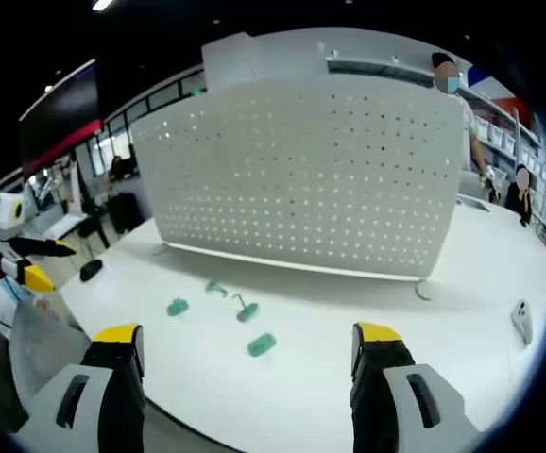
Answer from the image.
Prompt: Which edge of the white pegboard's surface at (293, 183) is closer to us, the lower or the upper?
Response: the upper edge

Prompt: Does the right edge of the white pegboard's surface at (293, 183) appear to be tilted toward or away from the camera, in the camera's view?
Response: toward the camera

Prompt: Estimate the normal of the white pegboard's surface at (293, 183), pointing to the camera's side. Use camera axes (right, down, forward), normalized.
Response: [-0.29, 0.48, -0.83]

